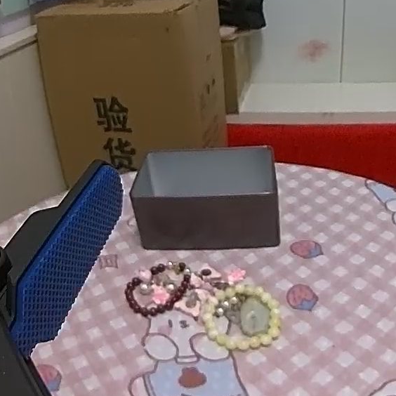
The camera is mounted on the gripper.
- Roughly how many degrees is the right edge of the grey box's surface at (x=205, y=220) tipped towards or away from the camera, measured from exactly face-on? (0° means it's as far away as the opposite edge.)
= 5 degrees towards the camera
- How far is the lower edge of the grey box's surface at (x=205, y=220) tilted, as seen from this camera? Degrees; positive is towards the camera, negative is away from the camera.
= -38
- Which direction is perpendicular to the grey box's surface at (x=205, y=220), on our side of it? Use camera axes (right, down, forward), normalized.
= (-0.08, 0.57, -0.82)
